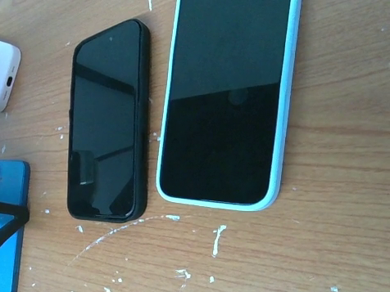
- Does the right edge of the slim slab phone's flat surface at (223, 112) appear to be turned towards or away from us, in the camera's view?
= towards us
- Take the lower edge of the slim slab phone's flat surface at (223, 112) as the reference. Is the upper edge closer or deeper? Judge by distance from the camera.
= deeper
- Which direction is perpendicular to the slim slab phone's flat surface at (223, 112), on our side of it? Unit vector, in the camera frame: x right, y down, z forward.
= (-0.45, -0.19, -0.87)
